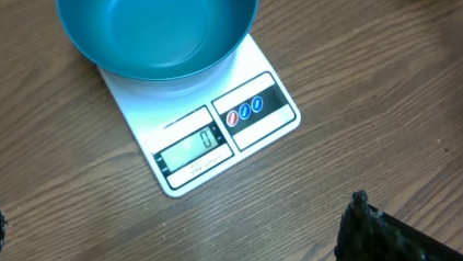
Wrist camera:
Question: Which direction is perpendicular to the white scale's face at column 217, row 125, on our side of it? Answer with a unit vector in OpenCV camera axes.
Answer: (0.21, -0.11, -0.97)

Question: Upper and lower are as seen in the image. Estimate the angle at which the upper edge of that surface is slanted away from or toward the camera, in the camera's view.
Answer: 7 degrees away.

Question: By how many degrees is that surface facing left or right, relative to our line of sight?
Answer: 10 degrees right.

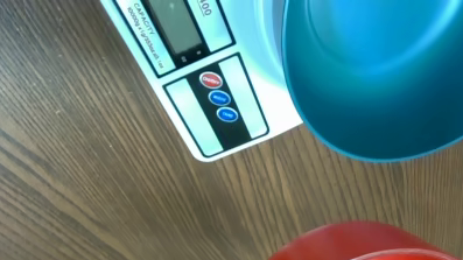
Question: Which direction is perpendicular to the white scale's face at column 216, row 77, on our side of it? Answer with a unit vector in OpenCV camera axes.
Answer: (0.12, 0.53, -0.84)

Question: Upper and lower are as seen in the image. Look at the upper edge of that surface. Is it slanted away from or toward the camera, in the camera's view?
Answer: Toward.

